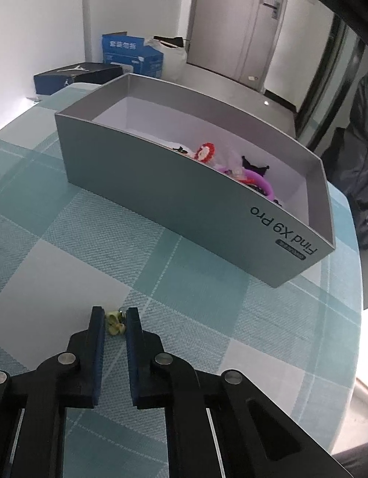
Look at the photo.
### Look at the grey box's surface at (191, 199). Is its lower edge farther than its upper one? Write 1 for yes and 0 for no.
1

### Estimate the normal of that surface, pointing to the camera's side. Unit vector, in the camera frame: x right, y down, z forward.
x=-0.37, y=0.74, z=-0.56

